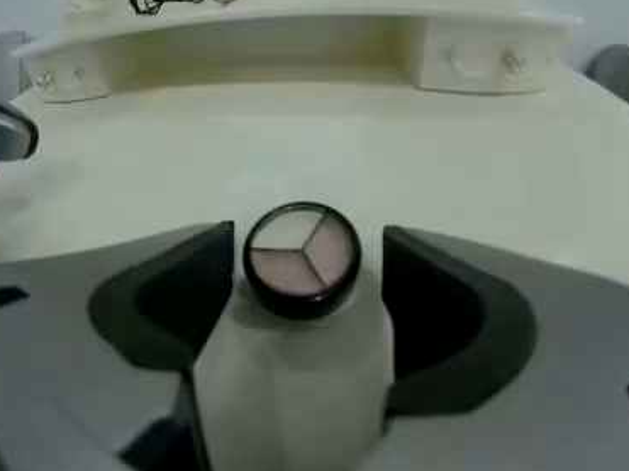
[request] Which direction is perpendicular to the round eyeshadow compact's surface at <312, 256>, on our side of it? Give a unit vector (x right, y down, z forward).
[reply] x=-0.03, y=-0.64, z=-0.77
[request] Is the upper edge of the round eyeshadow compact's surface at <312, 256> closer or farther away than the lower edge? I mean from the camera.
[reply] Farther away
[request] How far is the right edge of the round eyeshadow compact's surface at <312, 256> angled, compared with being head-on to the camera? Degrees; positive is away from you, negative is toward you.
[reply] -2
